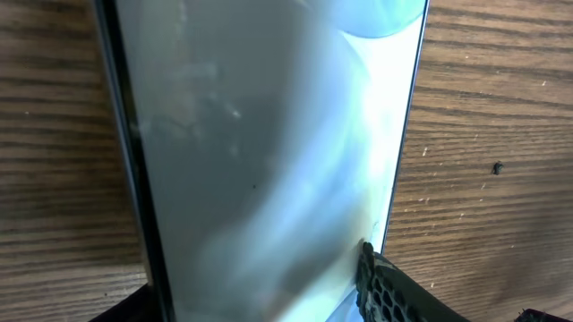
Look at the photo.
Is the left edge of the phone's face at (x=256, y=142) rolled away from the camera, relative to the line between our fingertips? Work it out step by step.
Normal (right, down, forward): [0.23, 0.36, -0.90]
Line between the fingertips: [1.00, 0.01, 0.00]
Result: No.
